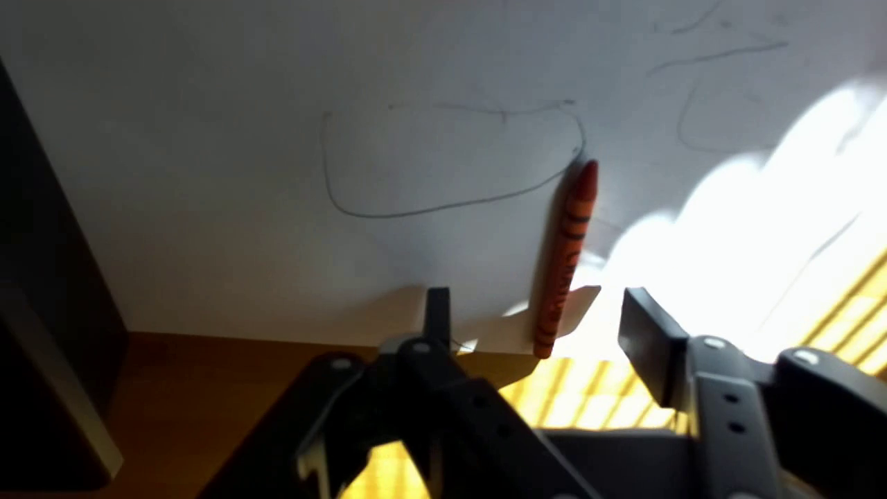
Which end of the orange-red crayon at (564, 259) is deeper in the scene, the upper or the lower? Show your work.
Ends: upper (591, 159); lower (538, 358)
Axis, lower to upper (right, down, forward): (0.03, -0.75, -0.67)
Result: Lower

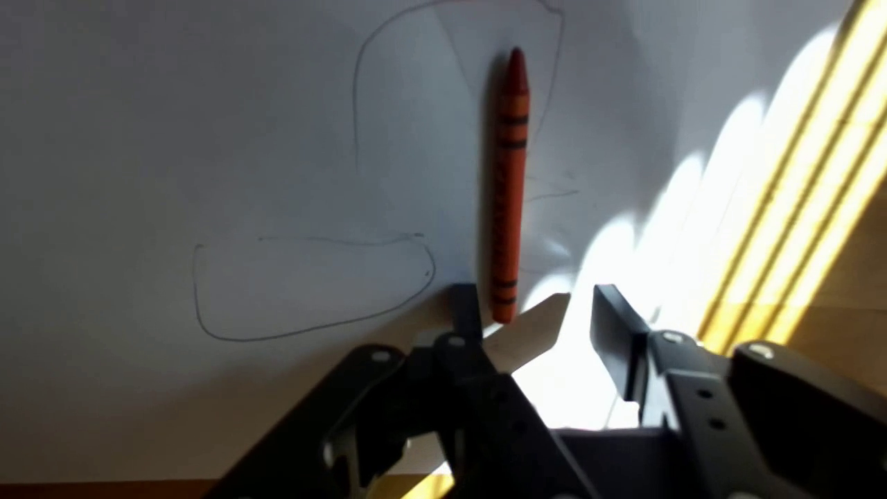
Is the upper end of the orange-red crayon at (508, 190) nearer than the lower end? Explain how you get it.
Ends: upper (516, 48); lower (501, 323)
Axis, lower to upper (right, down, forward): (-0.01, -0.88, -0.47)
Result: Yep

